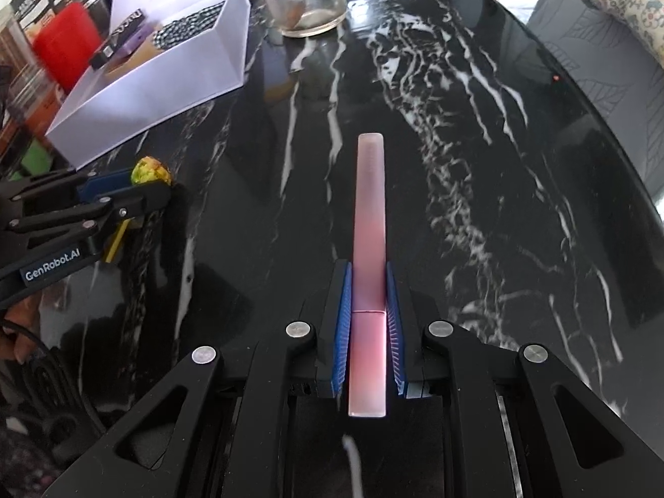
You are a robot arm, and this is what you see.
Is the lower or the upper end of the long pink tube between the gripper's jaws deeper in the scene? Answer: the upper end
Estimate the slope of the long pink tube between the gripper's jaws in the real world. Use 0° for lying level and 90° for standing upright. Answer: 3 degrees
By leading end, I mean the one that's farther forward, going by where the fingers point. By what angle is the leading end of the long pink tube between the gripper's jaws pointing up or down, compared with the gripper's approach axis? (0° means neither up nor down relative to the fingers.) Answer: 38 degrees up
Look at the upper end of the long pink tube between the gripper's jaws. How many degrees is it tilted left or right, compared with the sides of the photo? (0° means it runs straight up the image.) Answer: 1 degree right
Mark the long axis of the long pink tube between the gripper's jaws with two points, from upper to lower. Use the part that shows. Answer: [370, 133] and [366, 416]
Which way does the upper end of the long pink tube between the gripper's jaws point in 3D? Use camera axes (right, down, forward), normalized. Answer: [0.08, -0.90, 0.43]
